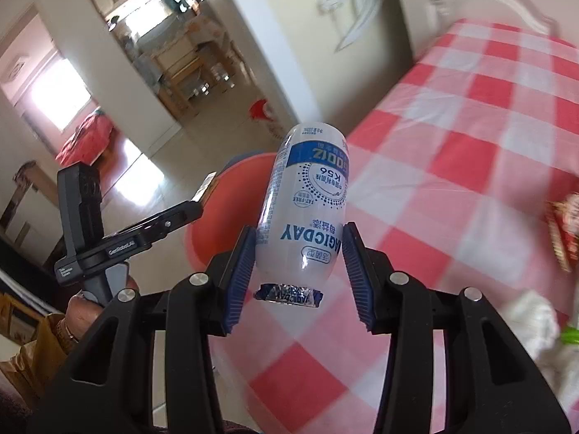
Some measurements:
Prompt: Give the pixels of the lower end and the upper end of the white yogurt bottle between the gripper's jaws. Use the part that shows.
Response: (286, 304) and (320, 122)

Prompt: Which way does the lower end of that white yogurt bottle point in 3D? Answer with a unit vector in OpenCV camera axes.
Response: [-0.19, 0.93, -0.31]

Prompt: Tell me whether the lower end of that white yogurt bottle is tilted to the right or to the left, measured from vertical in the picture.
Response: to the left

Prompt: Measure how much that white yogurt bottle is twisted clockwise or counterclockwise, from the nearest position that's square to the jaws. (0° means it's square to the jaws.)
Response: clockwise by 14 degrees

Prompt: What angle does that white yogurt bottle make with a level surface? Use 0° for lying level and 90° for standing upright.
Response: 8 degrees

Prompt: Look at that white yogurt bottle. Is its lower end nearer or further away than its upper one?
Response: nearer

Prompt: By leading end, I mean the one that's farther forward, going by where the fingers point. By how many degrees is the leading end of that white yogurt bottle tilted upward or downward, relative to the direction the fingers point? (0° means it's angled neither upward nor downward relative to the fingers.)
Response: upward by 45 degrees

